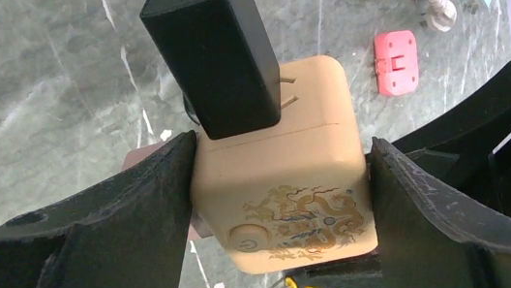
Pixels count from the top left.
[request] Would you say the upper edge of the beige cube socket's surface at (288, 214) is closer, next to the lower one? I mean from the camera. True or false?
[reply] True
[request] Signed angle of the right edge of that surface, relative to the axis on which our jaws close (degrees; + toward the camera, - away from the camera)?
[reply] -4
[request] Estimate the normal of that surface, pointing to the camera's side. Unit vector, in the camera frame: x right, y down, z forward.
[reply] x=-0.04, y=0.64, z=-0.77
